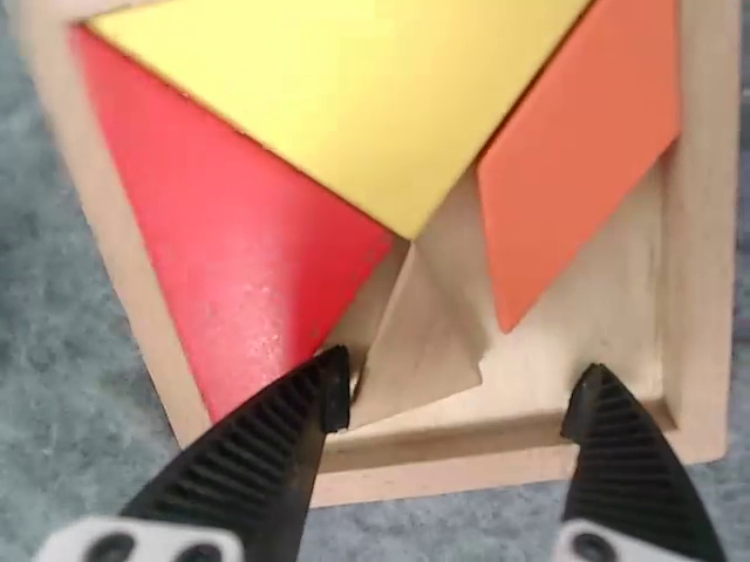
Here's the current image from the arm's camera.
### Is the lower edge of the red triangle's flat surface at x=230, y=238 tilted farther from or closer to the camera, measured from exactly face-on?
farther

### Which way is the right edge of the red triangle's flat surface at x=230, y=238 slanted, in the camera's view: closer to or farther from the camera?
closer

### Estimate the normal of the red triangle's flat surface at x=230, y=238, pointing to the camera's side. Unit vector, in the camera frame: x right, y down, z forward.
[-0.12, 0.33, -0.94]

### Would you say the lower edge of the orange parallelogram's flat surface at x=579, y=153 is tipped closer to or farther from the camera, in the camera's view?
farther

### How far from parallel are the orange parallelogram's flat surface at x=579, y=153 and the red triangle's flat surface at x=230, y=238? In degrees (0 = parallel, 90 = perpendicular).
4 degrees

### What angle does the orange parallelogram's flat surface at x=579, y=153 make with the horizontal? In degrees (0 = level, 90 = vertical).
2 degrees

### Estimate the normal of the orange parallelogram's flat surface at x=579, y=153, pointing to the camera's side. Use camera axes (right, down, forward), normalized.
[-0.06, 0.36, -0.93]

